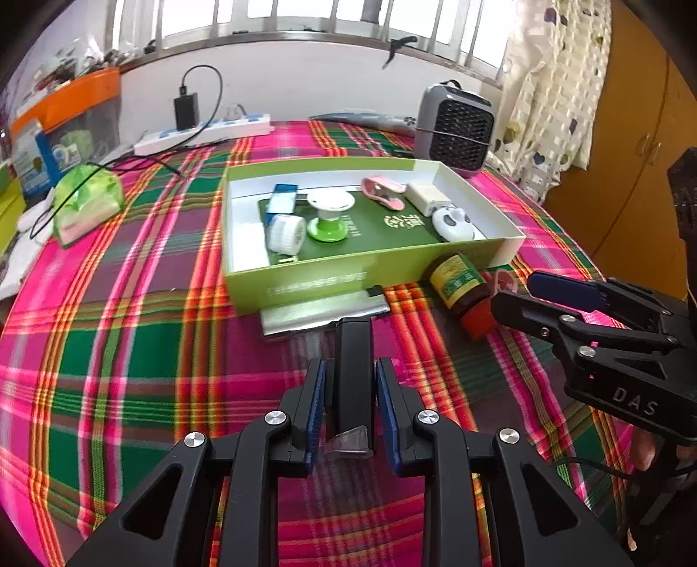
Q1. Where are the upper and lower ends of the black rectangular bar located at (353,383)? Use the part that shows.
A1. (360,316) and (347,449)

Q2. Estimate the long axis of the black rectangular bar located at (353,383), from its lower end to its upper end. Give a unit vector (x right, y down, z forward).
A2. (0.10, -0.77, 0.64)

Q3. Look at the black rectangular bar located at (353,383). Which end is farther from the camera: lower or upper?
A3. Upper.

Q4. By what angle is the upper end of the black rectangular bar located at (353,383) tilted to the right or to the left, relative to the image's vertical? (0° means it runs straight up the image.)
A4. 6 degrees right.

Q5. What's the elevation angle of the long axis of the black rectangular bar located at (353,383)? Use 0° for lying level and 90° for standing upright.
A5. 4 degrees.

